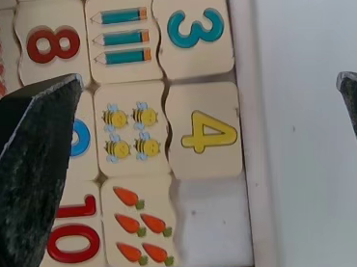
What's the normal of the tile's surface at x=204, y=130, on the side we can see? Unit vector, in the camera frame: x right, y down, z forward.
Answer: (0.01, 0.19, -0.98)
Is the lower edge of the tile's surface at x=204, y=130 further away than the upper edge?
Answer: Yes
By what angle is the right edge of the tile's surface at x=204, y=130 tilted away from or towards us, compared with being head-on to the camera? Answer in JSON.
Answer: {"direction": "away", "degrees": 4}
